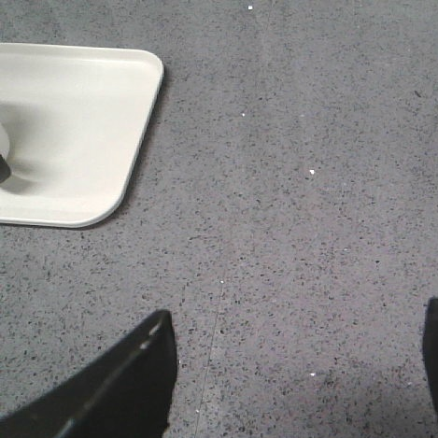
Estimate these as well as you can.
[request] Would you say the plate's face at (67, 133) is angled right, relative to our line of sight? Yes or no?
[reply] No.
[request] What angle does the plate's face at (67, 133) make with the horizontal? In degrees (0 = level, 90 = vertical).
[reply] 0 degrees.
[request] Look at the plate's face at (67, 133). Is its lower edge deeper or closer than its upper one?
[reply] Closer.
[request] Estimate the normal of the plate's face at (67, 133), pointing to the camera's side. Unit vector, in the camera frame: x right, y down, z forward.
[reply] [-0.13, -0.55, -0.83]
